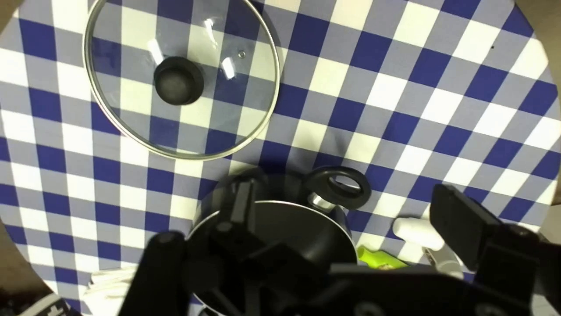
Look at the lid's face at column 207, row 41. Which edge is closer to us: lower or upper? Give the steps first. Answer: Normal (right, down, forward): (-0.02, 0.48, -0.88)
Result: upper
